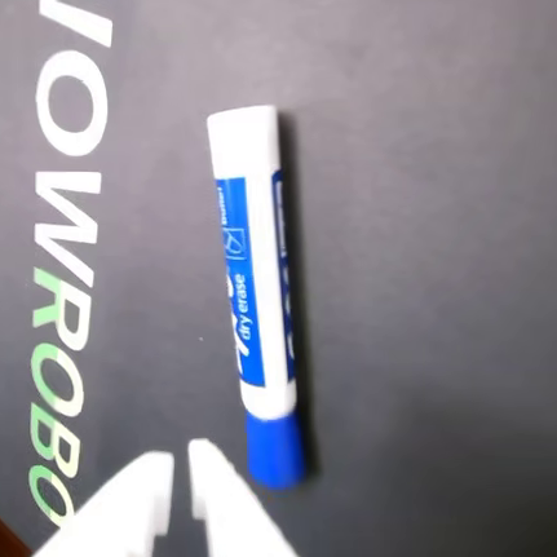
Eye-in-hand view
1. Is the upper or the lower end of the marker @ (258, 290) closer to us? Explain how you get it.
Ends: upper (240, 108); lower (279, 487)
Axis, lower to upper (right, down, forward): [-0.08, -0.95, -0.31]
Result: upper
